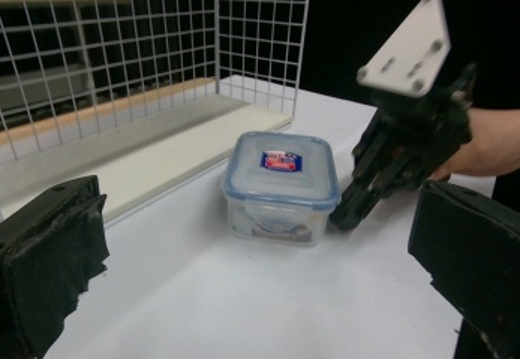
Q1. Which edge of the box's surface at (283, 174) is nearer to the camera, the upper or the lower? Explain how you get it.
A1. Normal (right, down, forward): [0.07, -0.82, -0.56]
Result: The lower edge.

